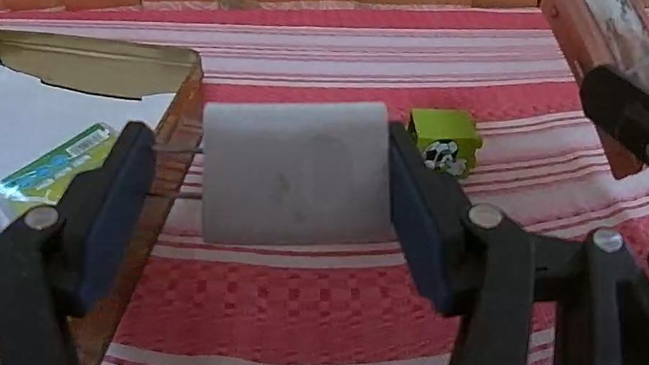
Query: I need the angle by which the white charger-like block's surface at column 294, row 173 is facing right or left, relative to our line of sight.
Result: right by 3°
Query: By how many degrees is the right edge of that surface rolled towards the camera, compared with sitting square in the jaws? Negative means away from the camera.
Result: 1
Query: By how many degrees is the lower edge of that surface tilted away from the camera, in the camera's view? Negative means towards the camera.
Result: -2
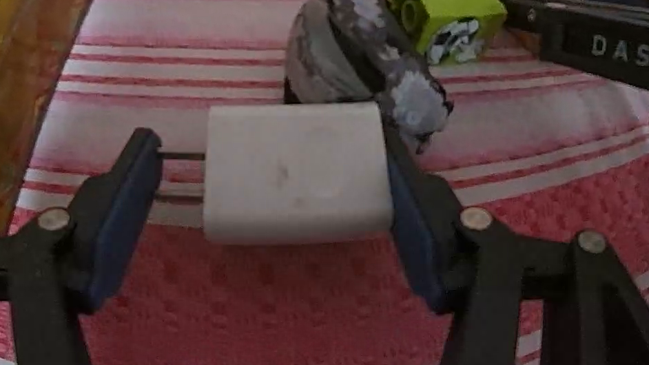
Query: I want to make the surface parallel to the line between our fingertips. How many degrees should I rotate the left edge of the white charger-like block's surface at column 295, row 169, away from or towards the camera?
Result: turn it towards the camera by 3°
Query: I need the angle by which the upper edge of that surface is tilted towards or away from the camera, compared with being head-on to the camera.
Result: away by 11°
